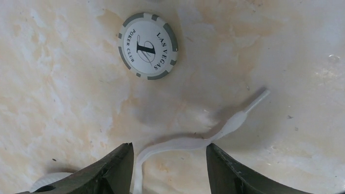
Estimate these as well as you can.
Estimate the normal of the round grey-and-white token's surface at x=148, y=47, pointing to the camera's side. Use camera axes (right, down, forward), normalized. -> x=-0.37, y=0.41, z=-0.83
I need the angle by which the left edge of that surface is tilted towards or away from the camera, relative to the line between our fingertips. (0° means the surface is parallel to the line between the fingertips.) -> 22 degrees away
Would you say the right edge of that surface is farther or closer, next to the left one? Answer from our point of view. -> closer
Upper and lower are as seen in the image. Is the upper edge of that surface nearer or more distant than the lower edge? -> nearer
